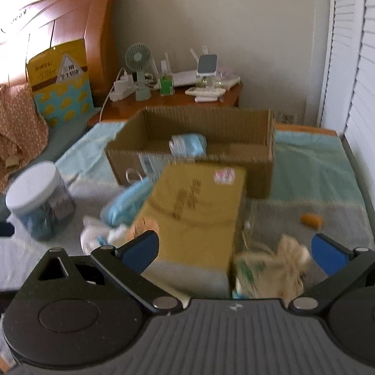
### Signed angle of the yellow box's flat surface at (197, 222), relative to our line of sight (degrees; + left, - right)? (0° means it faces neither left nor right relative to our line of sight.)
8

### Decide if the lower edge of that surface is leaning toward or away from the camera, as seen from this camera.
Toward

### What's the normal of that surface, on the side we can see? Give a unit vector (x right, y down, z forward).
(-0.13, -0.74, -0.66)

